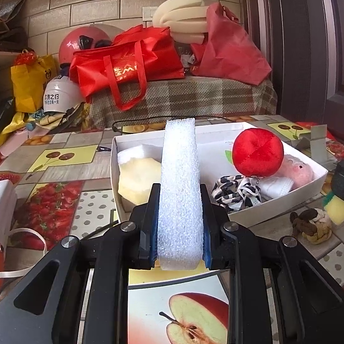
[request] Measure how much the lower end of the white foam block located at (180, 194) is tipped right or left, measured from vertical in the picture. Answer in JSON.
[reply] {"direction": "left", "degrees": 1}
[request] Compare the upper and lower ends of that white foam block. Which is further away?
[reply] Upper.
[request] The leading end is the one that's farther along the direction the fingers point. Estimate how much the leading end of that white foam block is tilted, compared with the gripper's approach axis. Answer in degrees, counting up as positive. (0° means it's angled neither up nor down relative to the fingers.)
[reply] 34
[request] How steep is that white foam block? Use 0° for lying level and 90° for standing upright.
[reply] 26 deg.
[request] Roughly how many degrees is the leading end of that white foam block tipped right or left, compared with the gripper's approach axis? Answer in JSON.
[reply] {"direction": "right", "degrees": 1}
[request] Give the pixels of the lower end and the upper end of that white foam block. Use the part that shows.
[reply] (179, 270) and (181, 118)
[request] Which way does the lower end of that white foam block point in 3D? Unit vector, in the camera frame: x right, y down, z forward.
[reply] (-0.04, 0.84, -0.54)
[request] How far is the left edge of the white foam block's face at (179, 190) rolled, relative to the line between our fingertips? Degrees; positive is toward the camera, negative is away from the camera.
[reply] -2
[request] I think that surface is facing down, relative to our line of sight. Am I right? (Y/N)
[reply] N
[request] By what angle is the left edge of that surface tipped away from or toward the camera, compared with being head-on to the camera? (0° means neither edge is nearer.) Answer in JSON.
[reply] {"direction": "away", "degrees": 1}
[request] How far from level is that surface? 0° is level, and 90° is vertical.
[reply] 26 deg.
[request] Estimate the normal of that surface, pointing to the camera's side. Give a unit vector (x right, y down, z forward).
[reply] (-0.05, -0.54, -0.84)
